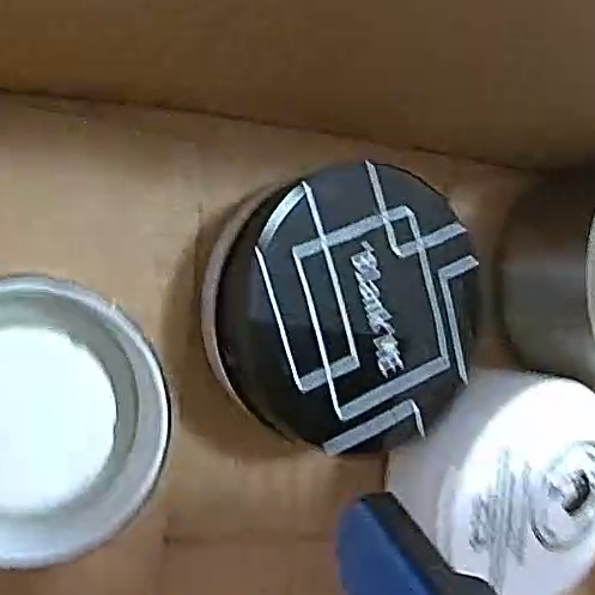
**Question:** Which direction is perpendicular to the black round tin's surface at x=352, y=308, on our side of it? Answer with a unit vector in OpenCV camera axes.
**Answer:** [0.42, 0.00, -0.91]

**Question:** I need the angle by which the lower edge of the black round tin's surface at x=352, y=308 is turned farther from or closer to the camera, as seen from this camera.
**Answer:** 1 deg farther

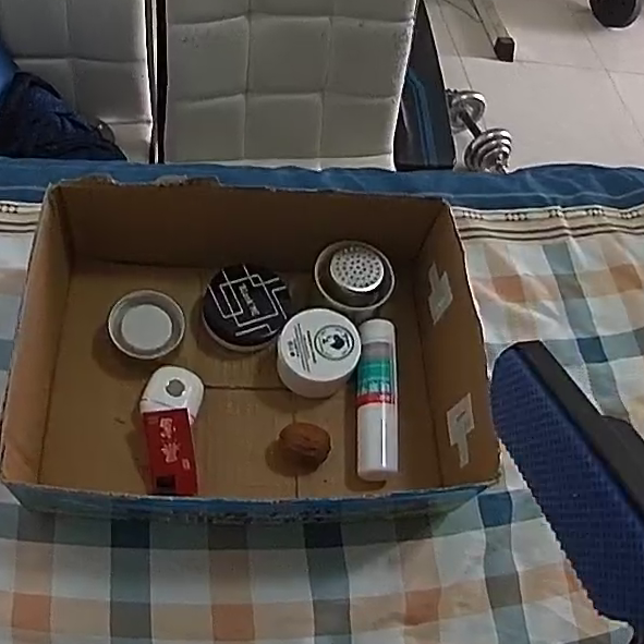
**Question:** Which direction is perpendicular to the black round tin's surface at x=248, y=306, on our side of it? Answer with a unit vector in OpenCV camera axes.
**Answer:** [0.23, -0.47, -0.85]

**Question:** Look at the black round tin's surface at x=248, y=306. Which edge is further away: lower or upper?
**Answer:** upper

